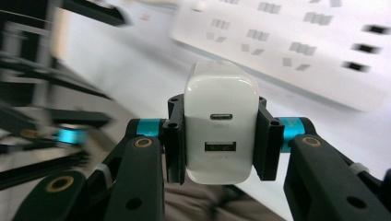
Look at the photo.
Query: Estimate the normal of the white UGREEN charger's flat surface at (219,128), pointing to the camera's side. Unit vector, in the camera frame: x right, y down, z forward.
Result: [-0.02, 0.29, -0.96]
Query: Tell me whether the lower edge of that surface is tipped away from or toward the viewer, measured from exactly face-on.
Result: away
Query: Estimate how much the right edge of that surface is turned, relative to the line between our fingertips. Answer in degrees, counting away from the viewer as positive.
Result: -2
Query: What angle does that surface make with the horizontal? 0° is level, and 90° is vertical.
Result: 32°
